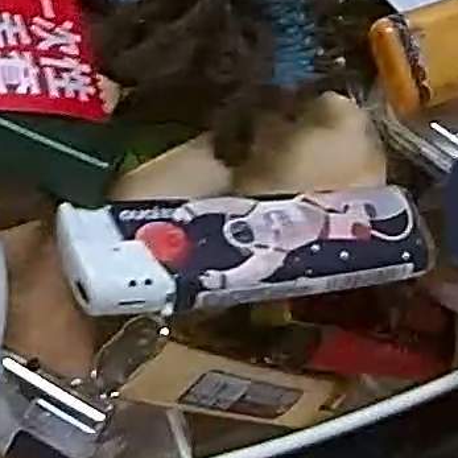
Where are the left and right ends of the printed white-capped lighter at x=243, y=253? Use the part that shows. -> x=58, y=264 and x=426, y=230
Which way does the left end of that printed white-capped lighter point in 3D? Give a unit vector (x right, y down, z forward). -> (-0.92, 0.06, -0.39)
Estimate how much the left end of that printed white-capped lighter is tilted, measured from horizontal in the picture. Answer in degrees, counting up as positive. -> -5
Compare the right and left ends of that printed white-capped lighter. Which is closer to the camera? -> Left.
